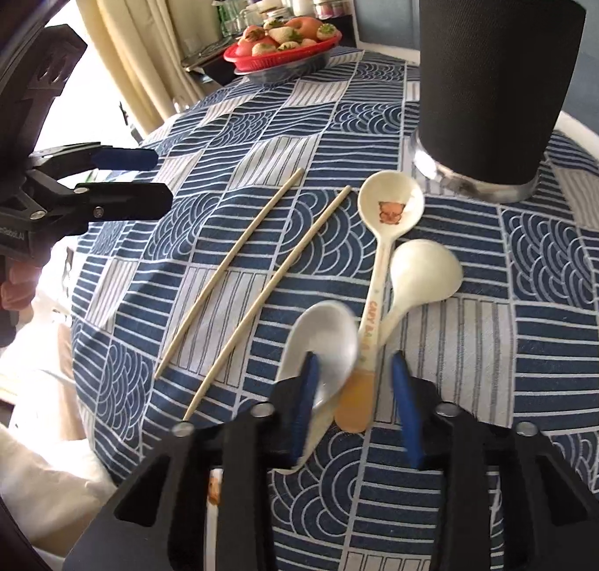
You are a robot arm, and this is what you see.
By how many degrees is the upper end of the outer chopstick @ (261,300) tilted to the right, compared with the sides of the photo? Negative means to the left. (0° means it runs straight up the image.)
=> 35
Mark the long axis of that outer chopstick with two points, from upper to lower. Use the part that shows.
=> (349,186) and (184,420)
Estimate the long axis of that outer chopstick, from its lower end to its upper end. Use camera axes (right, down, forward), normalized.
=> x=0.57, y=-0.80, z=0.19
